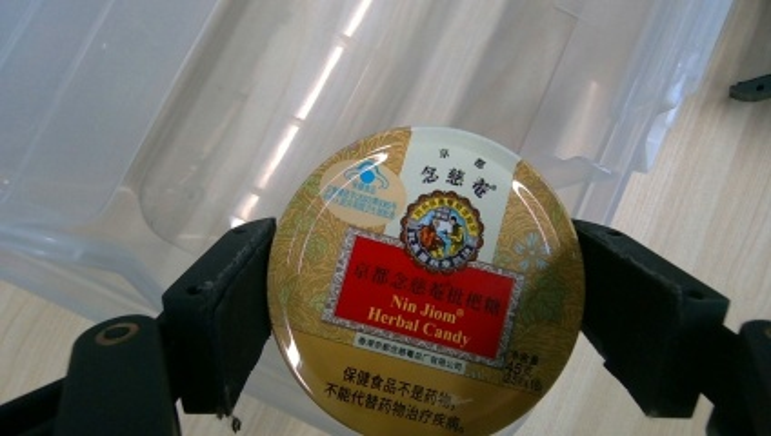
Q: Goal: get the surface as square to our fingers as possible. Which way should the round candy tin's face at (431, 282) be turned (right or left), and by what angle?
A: Turn it 1 degree left.
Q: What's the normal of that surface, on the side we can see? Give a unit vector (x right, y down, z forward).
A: [0.02, -0.03, -1.00]
